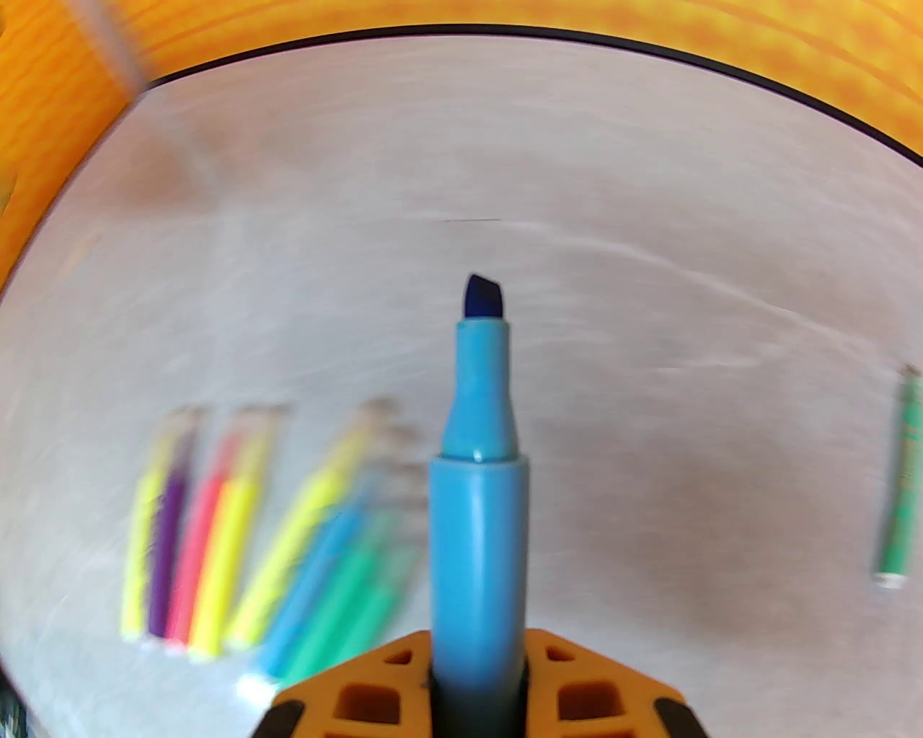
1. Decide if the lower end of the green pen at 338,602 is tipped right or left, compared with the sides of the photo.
Left
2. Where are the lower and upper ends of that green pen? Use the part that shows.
290,692 and 389,509
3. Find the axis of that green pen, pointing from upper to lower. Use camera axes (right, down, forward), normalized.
x=-0.46, y=0.82, z=-0.35
